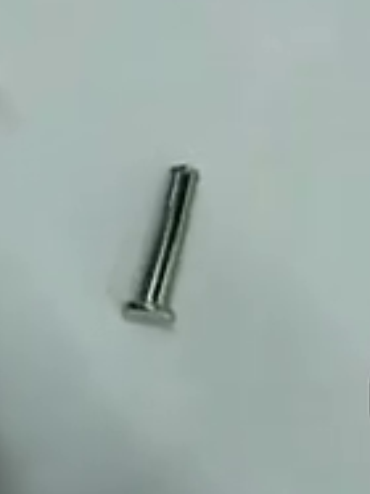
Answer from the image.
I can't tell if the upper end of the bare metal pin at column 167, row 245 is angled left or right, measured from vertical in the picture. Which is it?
Right.
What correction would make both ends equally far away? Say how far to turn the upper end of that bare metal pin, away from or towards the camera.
Turn it 19 deg towards the camera.
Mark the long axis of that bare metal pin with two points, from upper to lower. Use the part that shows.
column 187, row 165 and column 145, row 323
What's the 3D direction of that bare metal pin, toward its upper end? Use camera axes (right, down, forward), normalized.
[0.20, -0.92, 0.33]
